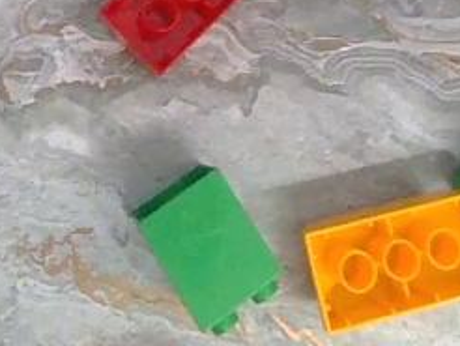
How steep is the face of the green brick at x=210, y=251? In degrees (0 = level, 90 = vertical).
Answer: 1°
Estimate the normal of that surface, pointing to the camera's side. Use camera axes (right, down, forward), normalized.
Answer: [0.19, 0.05, -0.98]
